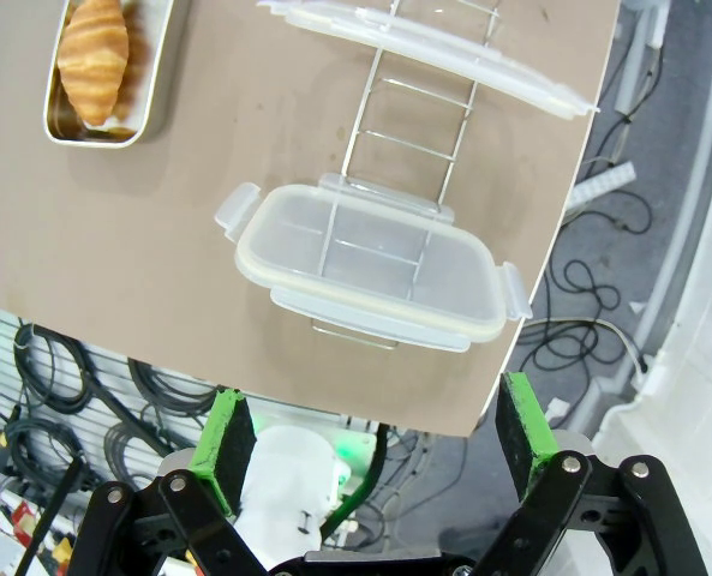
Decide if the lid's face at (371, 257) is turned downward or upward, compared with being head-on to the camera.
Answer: Up
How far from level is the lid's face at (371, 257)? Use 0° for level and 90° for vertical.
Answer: 75 deg
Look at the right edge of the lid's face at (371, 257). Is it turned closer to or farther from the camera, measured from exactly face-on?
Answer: Farther
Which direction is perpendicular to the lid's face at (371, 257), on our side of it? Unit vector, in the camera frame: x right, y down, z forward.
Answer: x=0.24, y=-0.80, z=-0.55
